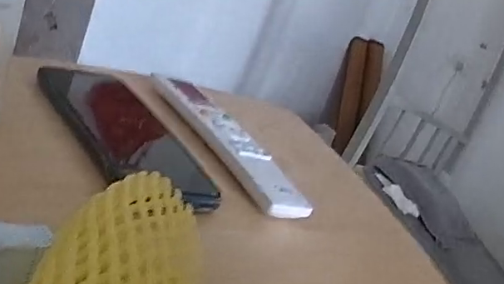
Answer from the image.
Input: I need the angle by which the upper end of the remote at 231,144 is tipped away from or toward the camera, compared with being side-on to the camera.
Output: away by 39 degrees
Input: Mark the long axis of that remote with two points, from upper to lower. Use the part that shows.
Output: 156,71 and 300,224
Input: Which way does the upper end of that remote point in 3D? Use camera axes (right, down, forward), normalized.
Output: x=-0.58, y=-0.57, z=0.58
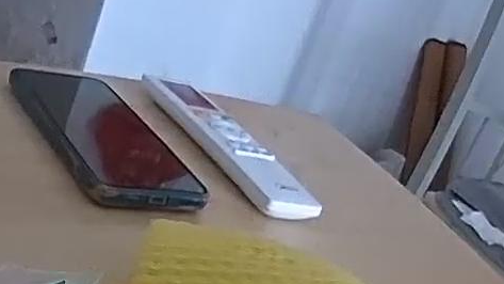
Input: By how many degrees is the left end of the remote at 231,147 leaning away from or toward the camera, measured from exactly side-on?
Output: away by 43 degrees
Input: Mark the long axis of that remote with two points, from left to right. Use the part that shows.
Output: 148,73 and 311,224
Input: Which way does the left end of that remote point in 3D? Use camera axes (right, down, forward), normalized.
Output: x=-0.57, y=-0.50, z=0.66
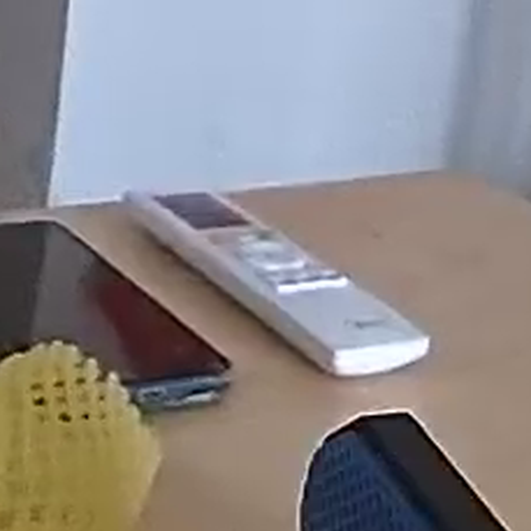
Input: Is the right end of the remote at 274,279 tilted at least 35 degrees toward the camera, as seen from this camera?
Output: yes
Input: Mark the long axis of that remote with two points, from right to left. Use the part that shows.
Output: 412,376 and 136,183
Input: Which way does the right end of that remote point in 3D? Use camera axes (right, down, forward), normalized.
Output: x=0.55, y=0.37, z=-0.75
